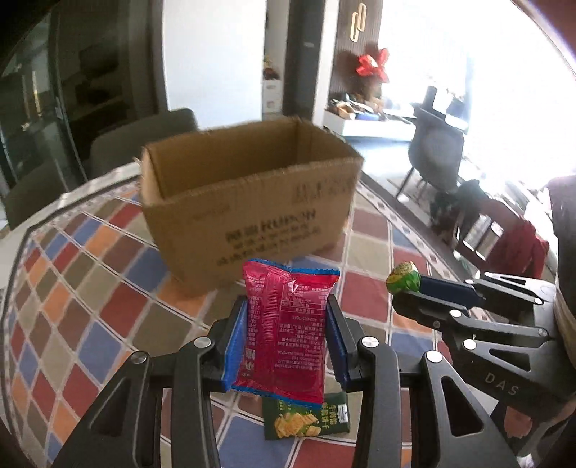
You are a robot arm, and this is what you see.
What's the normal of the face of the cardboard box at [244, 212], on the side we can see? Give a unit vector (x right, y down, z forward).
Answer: (0.45, 0.67, -0.59)
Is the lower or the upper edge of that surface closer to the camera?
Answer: upper
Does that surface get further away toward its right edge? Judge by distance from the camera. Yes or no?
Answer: yes
